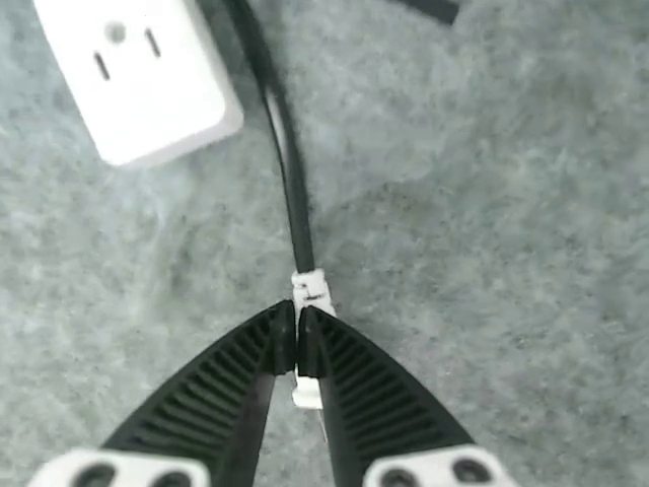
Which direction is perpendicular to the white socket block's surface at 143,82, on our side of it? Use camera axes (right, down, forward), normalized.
[-0.04, 0.14, -0.99]

